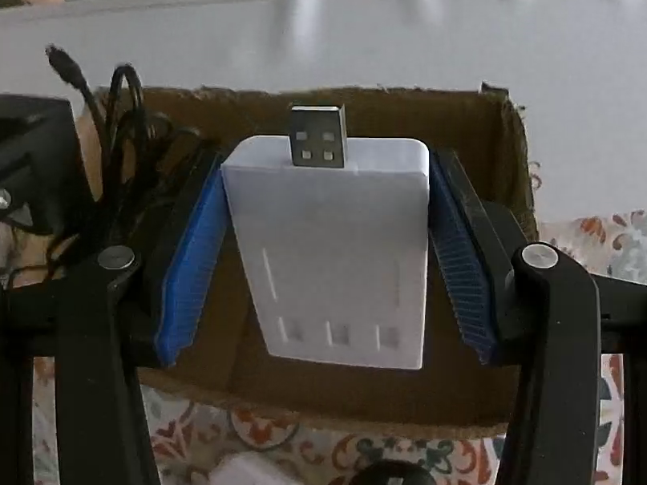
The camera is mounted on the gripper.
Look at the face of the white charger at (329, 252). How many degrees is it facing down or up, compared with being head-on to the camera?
36 deg down

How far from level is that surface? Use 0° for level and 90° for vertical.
55 deg

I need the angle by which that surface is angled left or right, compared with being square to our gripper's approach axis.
11 deg left

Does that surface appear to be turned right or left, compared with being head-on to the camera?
left

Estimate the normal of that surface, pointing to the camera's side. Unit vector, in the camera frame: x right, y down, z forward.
x=-0.19, y=0.57, z=-0.80

